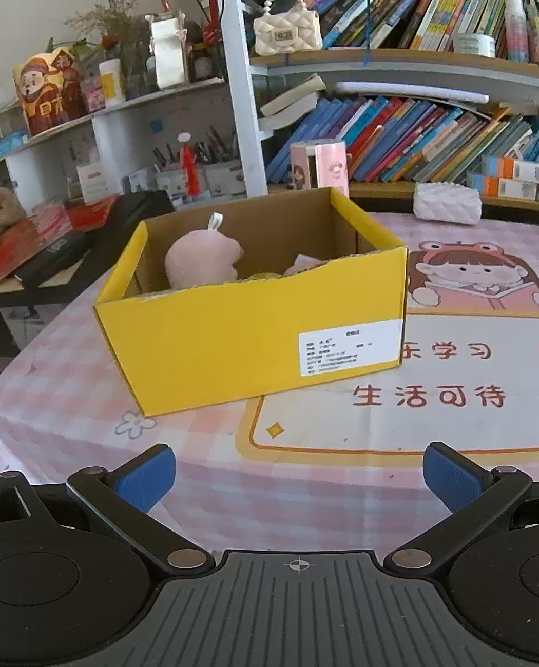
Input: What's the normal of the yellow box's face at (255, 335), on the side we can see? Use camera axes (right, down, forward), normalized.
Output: x=0.14, y=0.56, z=-0.82
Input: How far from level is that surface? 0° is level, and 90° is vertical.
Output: 89°.
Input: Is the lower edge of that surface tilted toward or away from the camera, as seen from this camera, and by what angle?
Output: Away from the camera by 34°.
